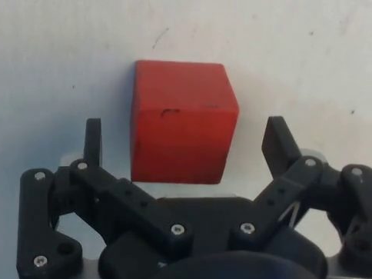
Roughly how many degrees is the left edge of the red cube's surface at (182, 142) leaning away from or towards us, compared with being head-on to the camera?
Towards by 6 degrees.

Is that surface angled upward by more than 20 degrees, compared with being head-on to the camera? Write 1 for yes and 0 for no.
0

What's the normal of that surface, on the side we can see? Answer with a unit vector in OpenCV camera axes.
[0.09, 0.56, -0.82]

